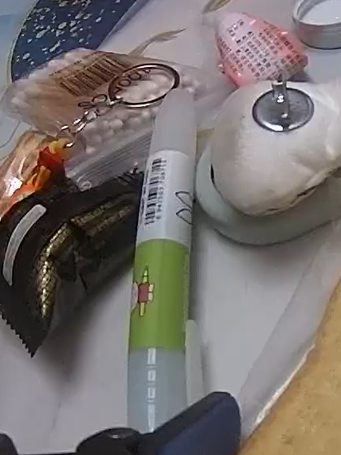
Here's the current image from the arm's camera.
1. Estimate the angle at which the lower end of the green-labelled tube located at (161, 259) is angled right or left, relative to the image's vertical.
5° left
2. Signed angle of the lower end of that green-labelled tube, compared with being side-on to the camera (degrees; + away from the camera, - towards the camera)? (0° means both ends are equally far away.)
-27
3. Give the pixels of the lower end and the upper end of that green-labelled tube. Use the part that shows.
(154, 432) and (183, 87)
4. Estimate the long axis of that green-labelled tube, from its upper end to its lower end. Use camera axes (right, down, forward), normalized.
[-0.08, 0.88, -0.47]
